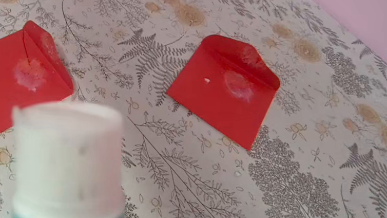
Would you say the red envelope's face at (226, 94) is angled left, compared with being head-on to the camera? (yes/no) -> No
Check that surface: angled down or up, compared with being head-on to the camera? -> Up
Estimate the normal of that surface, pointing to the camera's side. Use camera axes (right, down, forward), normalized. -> [0.39, -0.56, -0.73]
